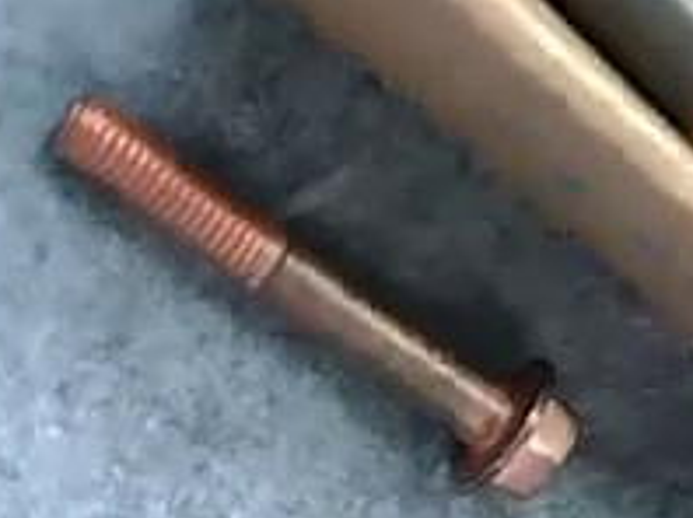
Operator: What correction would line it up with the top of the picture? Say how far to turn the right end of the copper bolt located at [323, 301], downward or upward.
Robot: turn it up by 34 degrees
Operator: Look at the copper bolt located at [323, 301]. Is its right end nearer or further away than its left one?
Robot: further away
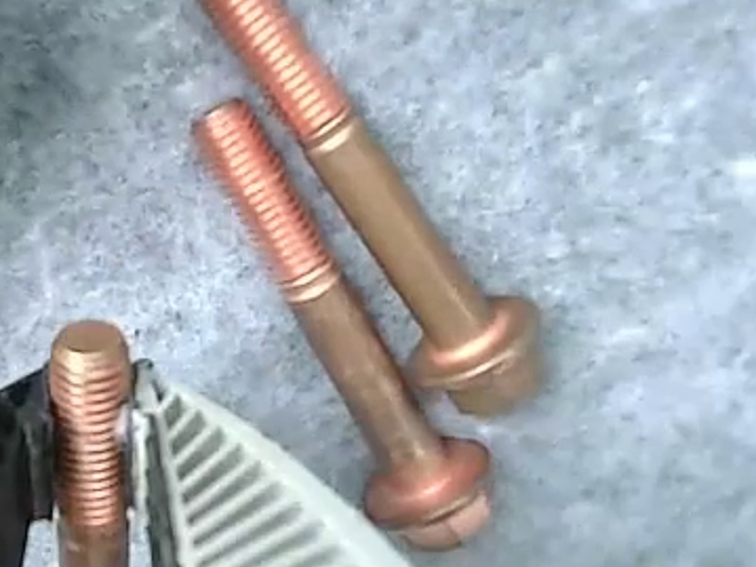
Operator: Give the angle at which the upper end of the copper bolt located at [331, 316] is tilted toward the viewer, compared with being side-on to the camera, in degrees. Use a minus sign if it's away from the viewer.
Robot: 24
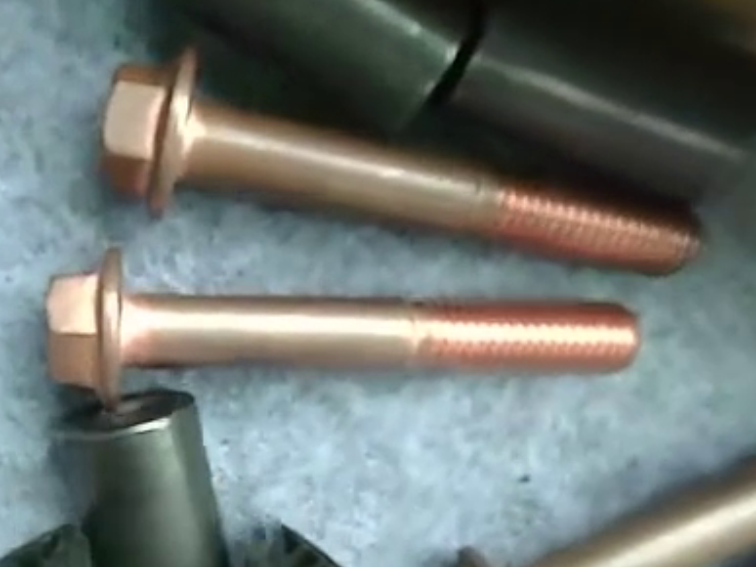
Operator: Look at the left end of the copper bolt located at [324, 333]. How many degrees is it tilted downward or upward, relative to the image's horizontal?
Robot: up by 2 degrees
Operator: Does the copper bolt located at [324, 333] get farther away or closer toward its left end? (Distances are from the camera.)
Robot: closer
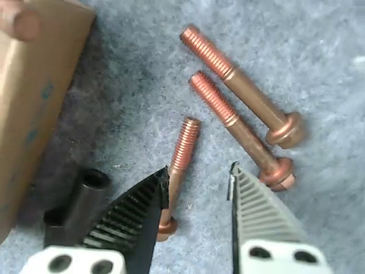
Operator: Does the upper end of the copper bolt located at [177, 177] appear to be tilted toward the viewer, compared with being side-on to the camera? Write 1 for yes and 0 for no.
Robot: 1
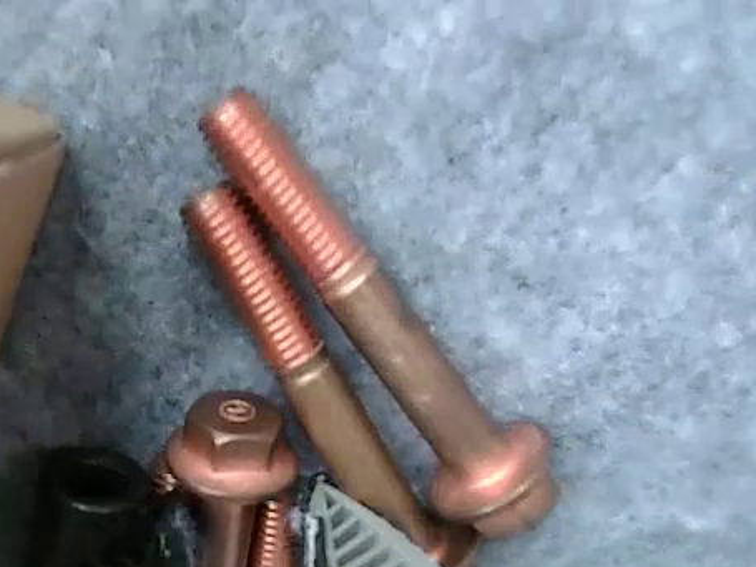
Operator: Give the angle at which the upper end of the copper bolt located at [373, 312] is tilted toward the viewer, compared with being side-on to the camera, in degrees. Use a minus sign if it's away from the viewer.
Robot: 14
